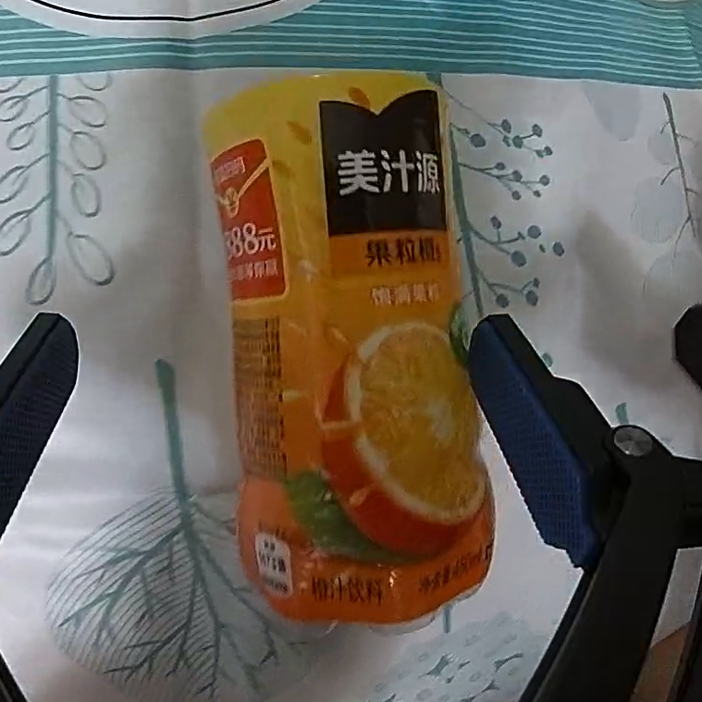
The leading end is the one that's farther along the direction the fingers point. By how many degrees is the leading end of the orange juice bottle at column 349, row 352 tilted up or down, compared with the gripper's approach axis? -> 61 degrees up
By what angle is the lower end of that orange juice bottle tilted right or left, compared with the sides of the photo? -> 5 degrees right
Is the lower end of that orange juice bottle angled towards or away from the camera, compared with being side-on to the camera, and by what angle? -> 6 degrees away
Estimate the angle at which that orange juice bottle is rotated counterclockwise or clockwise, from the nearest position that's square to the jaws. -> 6 degrees counterclockwise
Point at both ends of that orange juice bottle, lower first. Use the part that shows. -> column 367, row 626 and column 319, row 73
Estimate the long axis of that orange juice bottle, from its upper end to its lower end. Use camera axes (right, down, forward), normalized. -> x=0.10, y=0.99, z=0.08
